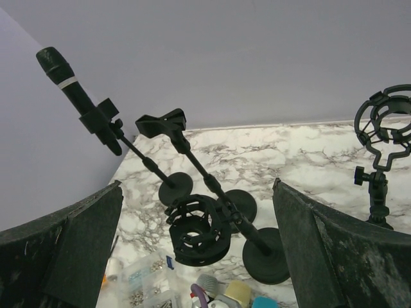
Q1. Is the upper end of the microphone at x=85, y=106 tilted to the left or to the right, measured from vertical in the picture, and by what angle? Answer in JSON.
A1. {"direction": "left", "degrees": 36}

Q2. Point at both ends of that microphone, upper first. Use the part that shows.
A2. x=42, y=49 and x=120, y=154

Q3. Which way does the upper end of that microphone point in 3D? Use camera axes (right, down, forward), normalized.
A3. [-0.47, -0.80, -0.37]

